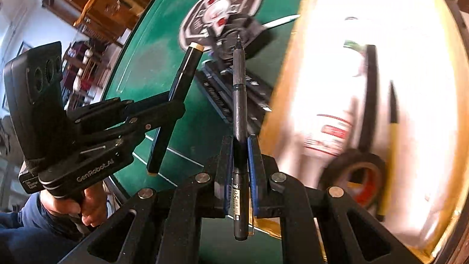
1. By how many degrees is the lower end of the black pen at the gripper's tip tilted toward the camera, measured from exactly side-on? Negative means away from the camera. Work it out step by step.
Ends: lower x=241, y=240; upper x=238, y=35
Axis, upper to lower (right, down, forward): (0.01, 1.00, -0.05)
Result: 1
